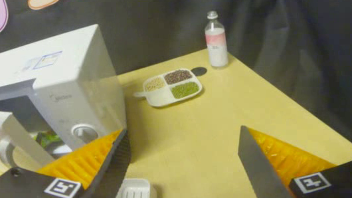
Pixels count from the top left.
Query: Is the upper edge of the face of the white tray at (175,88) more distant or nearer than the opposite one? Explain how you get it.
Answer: Normal (right, down, forward): x=-0.24, y=-0.72, z=-0.65
Result: More distant.
